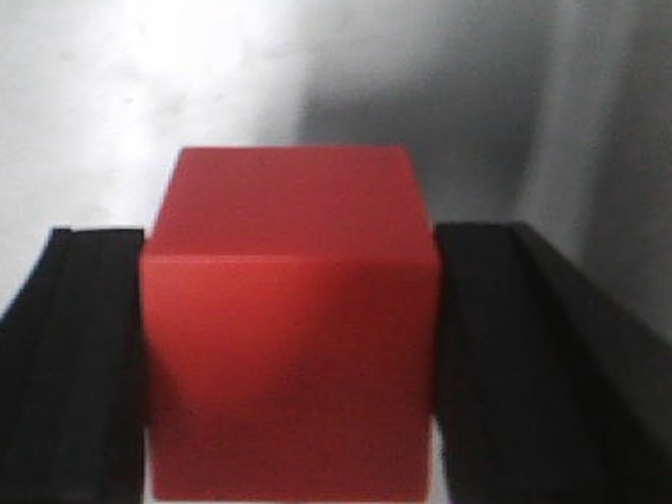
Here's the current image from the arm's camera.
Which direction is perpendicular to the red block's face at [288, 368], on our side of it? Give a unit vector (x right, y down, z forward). (0.11, 0.46, -0.88)
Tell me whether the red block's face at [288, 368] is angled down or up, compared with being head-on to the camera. down
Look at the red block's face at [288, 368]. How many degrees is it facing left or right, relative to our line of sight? 4° right
